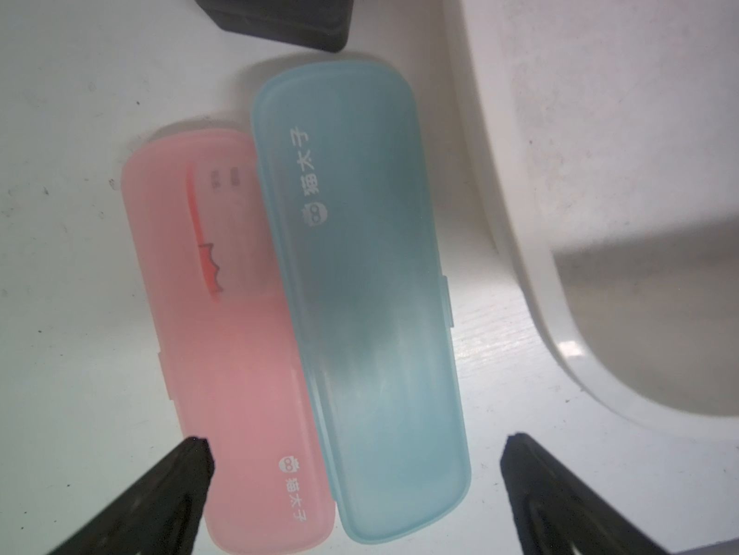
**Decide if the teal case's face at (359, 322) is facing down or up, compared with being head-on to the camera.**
Down

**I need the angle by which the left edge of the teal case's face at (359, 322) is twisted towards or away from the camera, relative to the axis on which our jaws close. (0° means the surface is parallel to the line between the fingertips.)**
Towards by 2°

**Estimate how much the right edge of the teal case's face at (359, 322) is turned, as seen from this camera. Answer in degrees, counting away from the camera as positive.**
2

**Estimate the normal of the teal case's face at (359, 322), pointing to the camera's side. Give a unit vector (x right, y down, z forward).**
(0.07, 0.14, -0.99)

